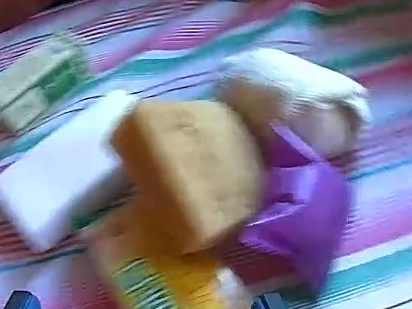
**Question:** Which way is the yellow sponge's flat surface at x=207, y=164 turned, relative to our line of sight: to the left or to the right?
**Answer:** Right.

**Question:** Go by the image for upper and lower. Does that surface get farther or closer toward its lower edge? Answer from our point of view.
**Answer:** Closer.

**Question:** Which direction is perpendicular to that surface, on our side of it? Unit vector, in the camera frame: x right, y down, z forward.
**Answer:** x=0.48, y=-0.54, z=-0.69

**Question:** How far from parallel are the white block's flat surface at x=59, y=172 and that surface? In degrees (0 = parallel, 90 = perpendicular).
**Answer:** 40 degrees.

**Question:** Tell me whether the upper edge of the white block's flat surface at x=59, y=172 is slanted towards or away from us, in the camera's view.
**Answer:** Away.

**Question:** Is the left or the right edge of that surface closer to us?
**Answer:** Right.

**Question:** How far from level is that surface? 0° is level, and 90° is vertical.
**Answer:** 3 degrees.

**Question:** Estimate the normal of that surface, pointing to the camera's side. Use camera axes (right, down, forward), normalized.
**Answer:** x=-0.20, y=-0.63, z=-0.75

